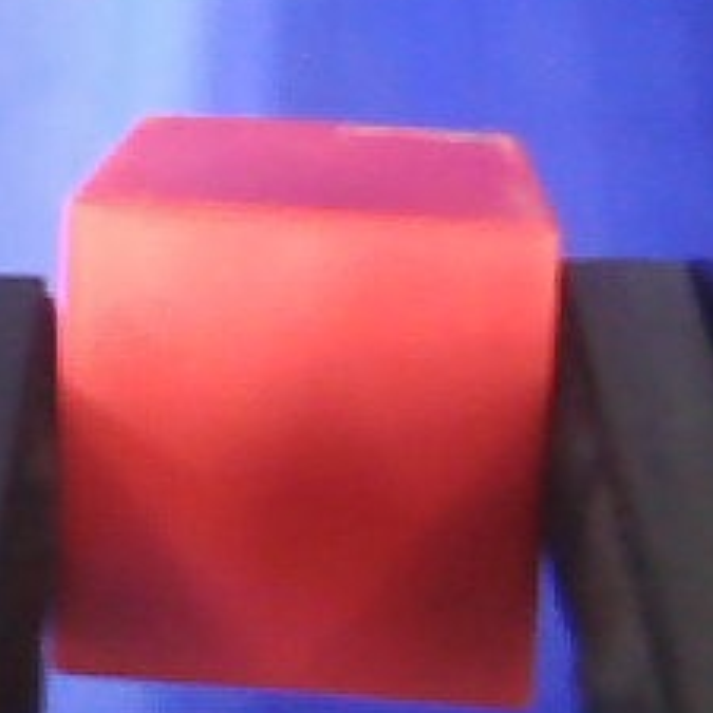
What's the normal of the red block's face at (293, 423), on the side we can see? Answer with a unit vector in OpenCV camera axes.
(0.02, 0.37, -0.93)
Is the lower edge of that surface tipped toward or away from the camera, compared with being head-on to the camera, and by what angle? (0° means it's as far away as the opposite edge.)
Away from the camera by 24°.
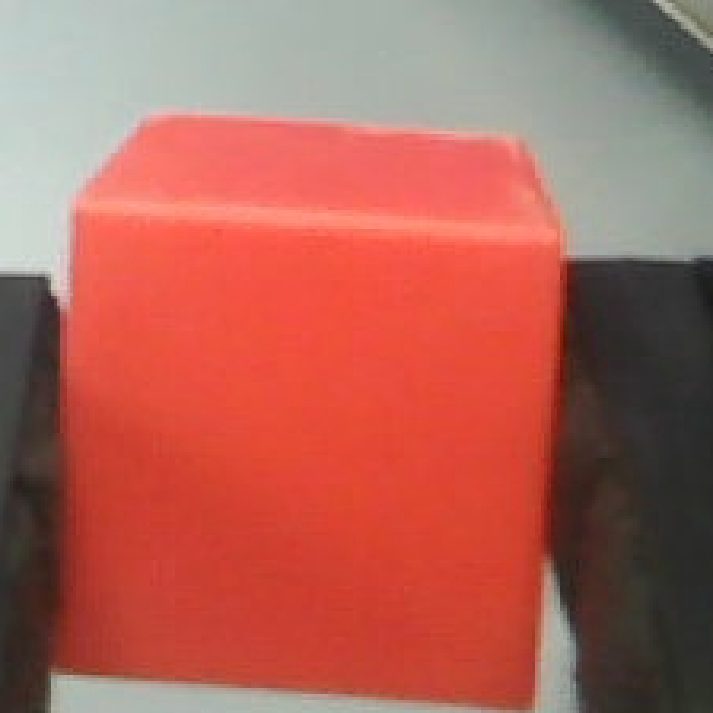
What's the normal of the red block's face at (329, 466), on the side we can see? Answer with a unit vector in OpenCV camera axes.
(0.07, 0.49, -0.87)
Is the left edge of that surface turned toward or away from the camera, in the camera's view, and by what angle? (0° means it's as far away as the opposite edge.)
Toward the camera by 3°.
